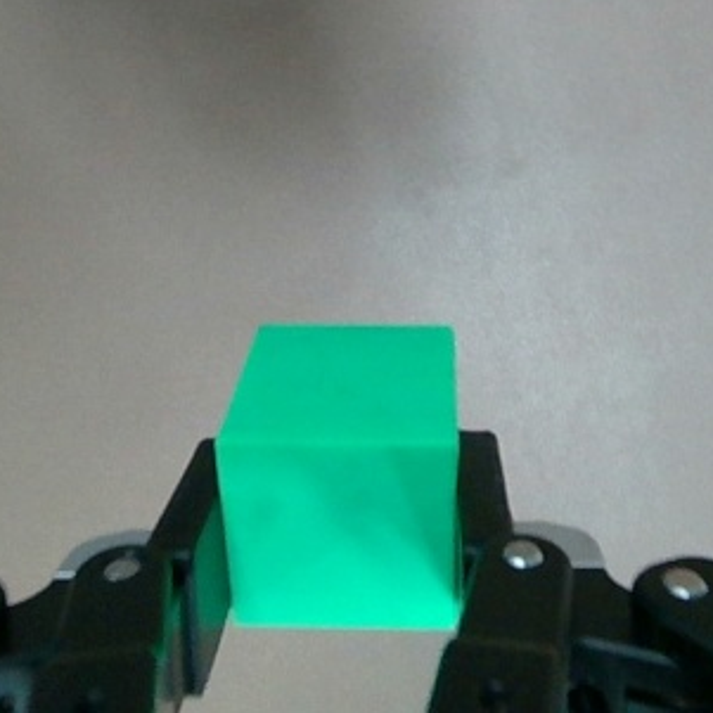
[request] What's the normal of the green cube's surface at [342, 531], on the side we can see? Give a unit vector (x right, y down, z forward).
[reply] x=-0.09, y=0.39, z=-0.92
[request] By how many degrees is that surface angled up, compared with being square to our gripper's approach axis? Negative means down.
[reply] -4
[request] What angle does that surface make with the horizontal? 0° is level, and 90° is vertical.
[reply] 4°
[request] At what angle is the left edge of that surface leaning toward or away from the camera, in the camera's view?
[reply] 7° away from the camera
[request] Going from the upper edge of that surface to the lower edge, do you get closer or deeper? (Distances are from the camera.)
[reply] deeper
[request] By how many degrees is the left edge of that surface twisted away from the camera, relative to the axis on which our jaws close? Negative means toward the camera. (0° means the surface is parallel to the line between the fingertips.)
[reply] 3
